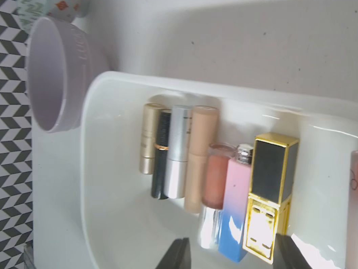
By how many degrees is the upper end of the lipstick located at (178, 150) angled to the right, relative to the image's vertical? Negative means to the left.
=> 5
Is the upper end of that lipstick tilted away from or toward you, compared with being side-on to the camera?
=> Toward me
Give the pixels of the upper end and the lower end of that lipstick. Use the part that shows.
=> (182, 105) and (173, 198)
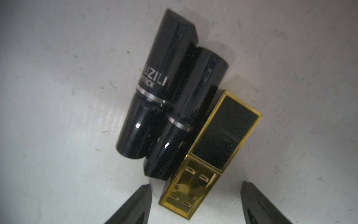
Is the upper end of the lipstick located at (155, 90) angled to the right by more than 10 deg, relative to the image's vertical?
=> Yes
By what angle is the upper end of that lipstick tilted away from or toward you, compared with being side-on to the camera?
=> Toward me by 12 deg
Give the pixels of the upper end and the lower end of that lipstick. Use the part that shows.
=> (185, 18) and (128, 157)
